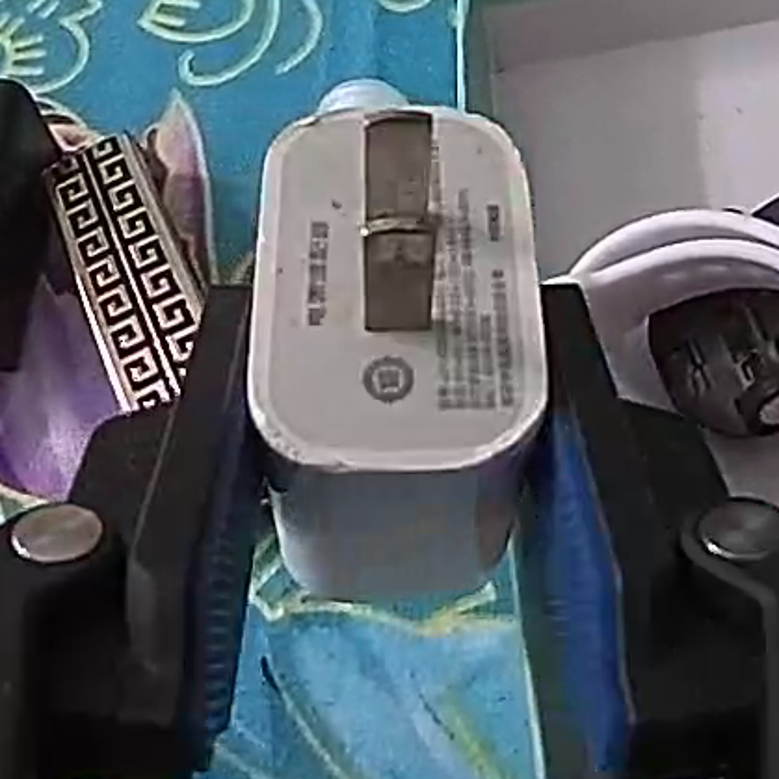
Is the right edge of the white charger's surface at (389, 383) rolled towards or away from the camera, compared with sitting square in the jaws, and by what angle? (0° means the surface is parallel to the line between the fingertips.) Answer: 0°
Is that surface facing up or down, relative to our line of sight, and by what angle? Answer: 25° up
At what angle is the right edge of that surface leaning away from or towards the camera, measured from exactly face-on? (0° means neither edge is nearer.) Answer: 0°
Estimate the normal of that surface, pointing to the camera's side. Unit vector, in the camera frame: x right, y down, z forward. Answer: (0.01, -0.43, -0.90)
